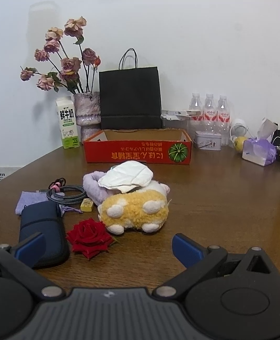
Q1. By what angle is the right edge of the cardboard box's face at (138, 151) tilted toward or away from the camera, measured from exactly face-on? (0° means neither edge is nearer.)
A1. Toward by 6 degrees.

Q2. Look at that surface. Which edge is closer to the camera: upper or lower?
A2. Upper.

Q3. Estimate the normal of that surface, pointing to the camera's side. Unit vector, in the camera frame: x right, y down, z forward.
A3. (-0.10, 0.39, -0.91)

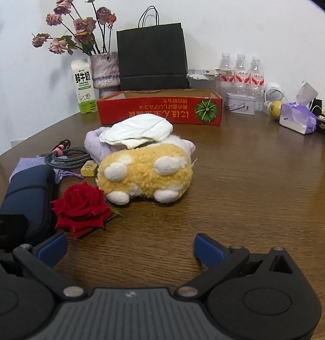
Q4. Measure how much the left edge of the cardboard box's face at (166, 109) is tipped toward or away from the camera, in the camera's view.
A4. Away by 6 degrees.

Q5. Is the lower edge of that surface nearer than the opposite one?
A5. Nope.

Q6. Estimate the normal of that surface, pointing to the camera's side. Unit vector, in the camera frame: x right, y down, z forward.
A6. (-0.14, 0.53, -0.84)

